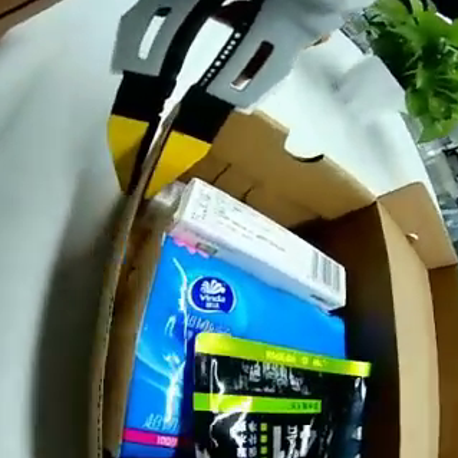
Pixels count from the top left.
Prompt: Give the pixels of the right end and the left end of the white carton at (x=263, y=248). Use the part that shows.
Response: (x=348, y=297) and (x=175, y=204)

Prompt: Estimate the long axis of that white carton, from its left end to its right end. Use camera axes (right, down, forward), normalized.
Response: (0.83, 0.44, 0.35)

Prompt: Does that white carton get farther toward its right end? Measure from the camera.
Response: yes

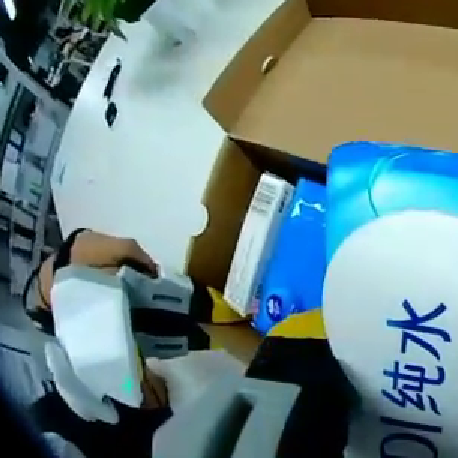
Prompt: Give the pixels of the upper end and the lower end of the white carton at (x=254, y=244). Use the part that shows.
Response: (x=280, y=178) and (x=234, y=311)

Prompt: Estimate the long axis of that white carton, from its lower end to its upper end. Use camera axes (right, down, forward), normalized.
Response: (0.37, -0.92, -0.15)

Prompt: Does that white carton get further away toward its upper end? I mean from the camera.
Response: no

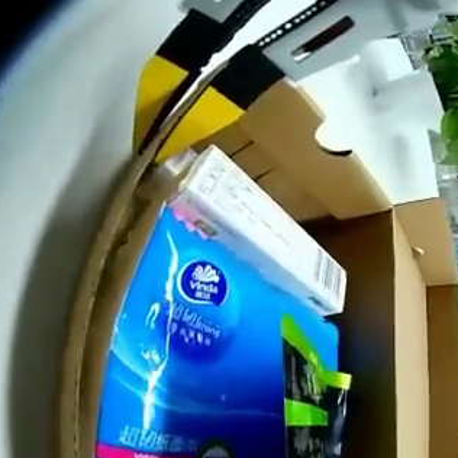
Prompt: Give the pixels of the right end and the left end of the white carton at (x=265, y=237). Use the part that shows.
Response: (x=346, y=305) and (x=185, y=172)

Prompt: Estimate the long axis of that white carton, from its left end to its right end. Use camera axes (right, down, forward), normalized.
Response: (0.74, 0.57, 0.37)

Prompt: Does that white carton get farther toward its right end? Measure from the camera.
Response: yes

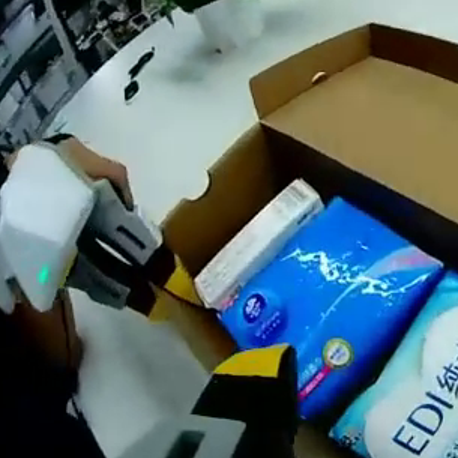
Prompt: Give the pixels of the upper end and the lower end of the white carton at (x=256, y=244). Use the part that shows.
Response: (x=312, y=188) and (x=203, y=302)

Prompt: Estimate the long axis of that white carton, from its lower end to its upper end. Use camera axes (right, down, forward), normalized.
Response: (0.72, -0.69, -0.04)

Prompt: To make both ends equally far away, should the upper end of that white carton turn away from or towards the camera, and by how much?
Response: turn it away from the camera by 1°

